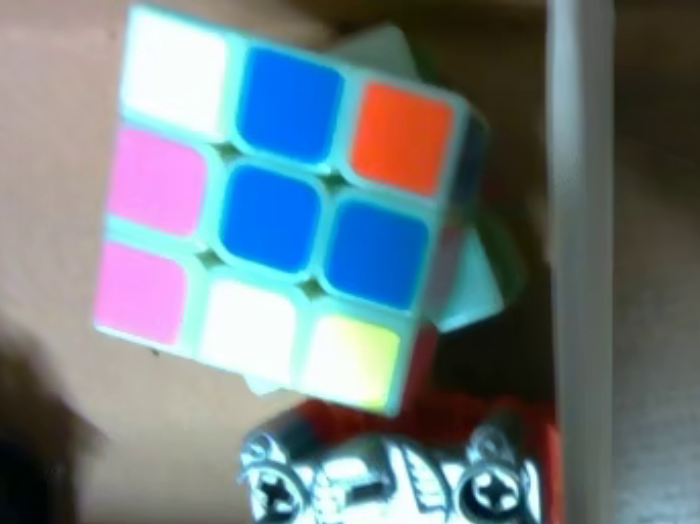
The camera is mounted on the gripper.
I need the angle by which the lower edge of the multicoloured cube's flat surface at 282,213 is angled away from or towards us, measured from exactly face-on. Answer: 0 deg
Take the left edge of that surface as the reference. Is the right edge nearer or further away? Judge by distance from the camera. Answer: Nearer
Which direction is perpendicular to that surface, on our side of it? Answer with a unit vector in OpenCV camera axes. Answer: (-0.37, 0.06, -0.93)
